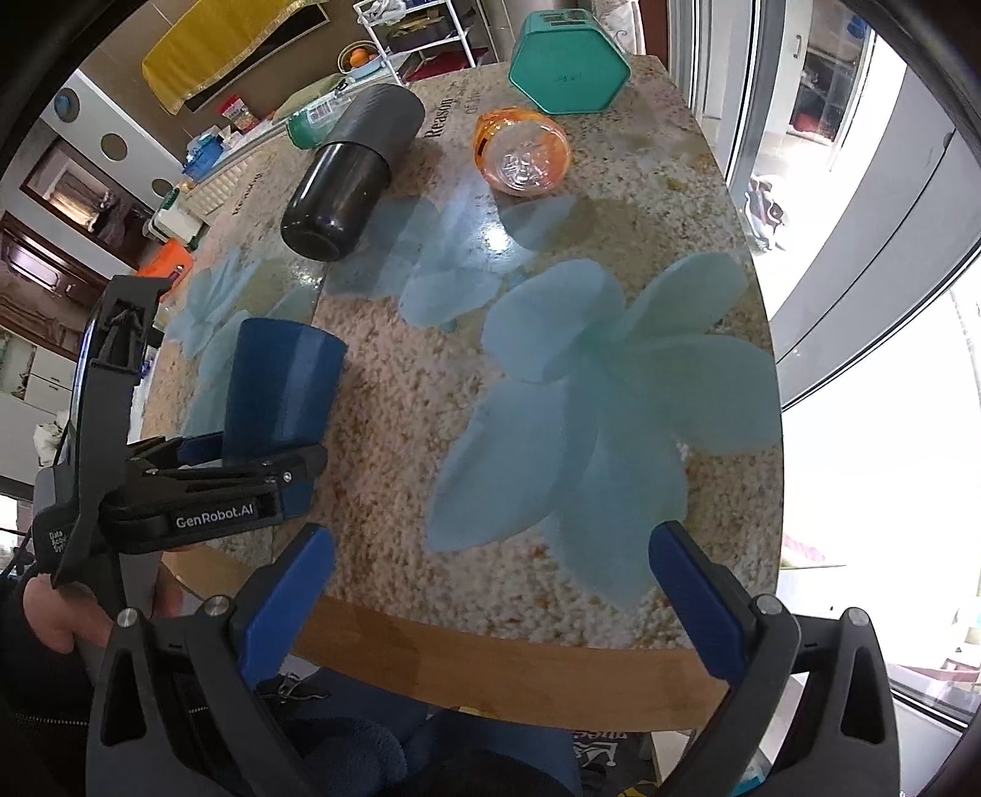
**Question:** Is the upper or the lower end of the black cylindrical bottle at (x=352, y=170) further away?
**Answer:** Upper.

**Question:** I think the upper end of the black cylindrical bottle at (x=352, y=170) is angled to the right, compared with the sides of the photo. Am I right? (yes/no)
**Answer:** Yes.

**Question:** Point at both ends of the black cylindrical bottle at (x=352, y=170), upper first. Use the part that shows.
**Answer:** (x=406, y=89) and (x=307, y=258)

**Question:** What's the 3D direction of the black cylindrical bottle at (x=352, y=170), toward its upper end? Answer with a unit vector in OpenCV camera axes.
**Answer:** (0.26, -0.96, 0.11)

